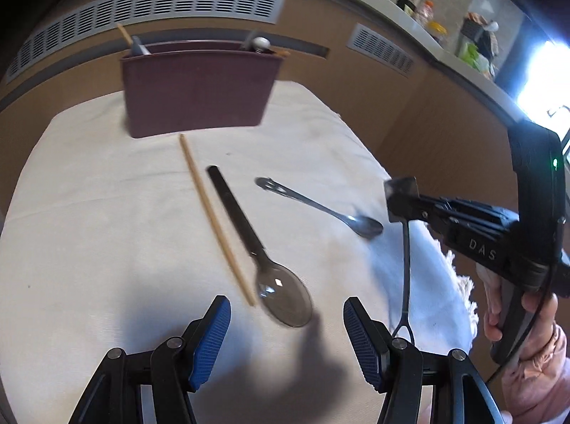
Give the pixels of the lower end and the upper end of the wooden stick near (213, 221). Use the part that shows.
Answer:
(253, 305) and (180, 134)
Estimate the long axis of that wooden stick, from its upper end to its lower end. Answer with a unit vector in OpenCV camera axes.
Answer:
x=0.48, y=0.76, z=-0.44
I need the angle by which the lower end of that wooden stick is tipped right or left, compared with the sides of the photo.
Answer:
23° right
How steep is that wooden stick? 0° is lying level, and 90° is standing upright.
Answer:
0°
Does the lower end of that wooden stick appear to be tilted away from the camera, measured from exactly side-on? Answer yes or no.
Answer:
no
